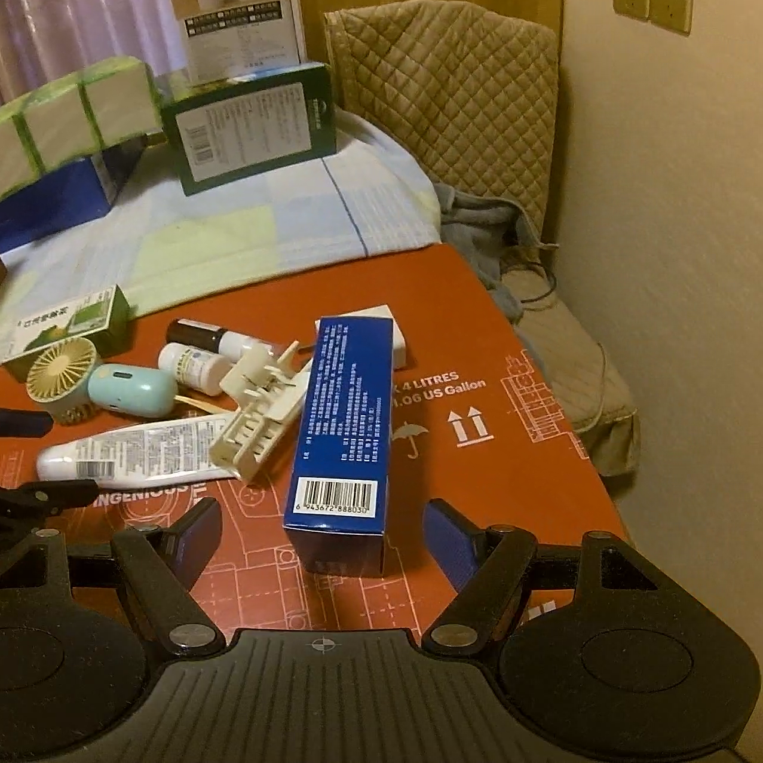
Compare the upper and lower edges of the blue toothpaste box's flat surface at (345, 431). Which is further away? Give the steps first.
Normal (right, down, forward): (0.00, -0.64, -0.77)
Result: the upper edge
